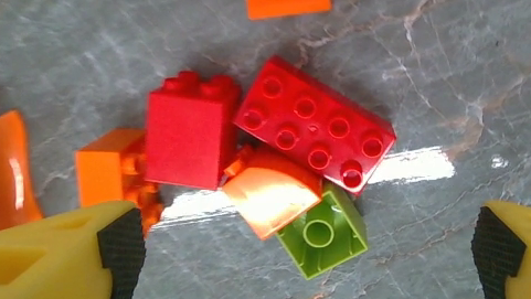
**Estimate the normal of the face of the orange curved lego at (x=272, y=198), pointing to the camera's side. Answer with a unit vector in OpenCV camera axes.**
[-0.19, 0.32, -0.93]

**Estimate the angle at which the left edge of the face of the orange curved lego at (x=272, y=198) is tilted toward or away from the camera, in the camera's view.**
Away by 11°

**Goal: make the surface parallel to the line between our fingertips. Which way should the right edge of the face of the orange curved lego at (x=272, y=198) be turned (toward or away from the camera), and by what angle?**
Turn it away from the camera by 6°

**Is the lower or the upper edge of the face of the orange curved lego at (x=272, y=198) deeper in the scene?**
Lower

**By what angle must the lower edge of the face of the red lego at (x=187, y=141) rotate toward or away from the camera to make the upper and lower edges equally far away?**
Turn it toward the camera by 20°

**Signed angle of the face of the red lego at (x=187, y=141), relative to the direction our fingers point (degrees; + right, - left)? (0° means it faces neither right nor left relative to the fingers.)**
-4

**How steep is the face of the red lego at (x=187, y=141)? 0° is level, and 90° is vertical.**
1°

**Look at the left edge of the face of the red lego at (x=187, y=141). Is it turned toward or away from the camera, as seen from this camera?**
Away

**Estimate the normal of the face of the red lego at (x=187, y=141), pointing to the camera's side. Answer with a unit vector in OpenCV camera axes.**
[-0.15, 0.35, -0.92]

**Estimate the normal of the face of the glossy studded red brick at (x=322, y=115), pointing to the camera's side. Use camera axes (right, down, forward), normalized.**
[-0.15, 0.29, -0.94]

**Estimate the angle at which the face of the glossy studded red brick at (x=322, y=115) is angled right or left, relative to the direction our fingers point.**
Left by 4°

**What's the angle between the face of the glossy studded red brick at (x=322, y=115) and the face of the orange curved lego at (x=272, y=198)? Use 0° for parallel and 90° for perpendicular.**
3°

